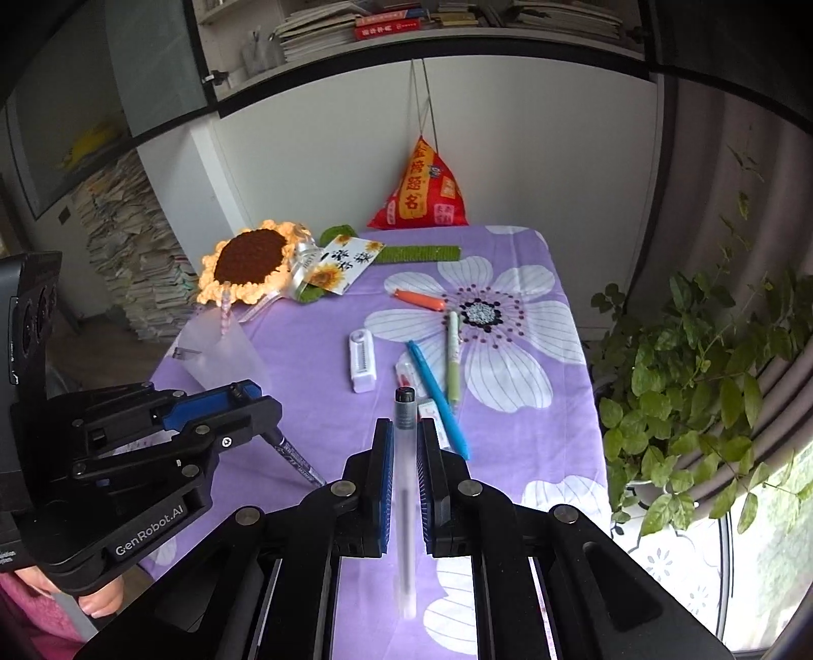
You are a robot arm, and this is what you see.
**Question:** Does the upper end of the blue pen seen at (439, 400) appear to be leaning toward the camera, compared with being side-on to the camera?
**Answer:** nope

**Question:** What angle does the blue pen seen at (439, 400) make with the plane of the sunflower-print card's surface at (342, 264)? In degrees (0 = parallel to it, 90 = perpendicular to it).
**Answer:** 7 degrees

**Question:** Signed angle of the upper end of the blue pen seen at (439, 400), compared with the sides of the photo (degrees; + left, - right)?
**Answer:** 25

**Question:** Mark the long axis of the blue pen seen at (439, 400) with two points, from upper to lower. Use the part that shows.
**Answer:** (410, 340) and (467, 459)

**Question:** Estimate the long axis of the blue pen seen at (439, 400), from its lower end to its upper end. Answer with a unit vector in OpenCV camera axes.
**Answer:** (-0.31, -0.64, 0.70)

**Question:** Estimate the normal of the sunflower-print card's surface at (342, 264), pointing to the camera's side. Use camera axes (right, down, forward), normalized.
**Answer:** (-0.10, -0.61, -0.79)

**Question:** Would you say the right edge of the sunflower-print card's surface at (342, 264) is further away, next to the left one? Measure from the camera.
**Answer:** nope

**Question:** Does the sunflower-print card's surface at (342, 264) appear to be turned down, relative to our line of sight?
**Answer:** nope

